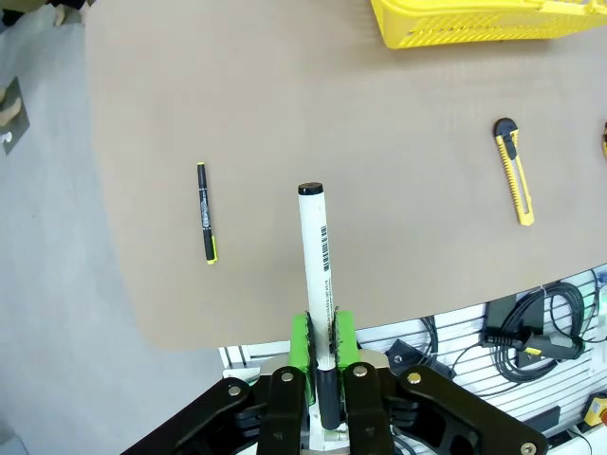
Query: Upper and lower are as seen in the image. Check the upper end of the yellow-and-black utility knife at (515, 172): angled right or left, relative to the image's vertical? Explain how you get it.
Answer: Ends: upper (499, 119); lower (527, 225)
Result: Left
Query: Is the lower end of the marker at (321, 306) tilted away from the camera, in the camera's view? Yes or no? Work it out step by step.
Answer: Ends: lower (332, 429); upper (309, 183)
Axis, upper to lower (right, down, forward): (0.10, 0.96, 0.25)
Result: Yes
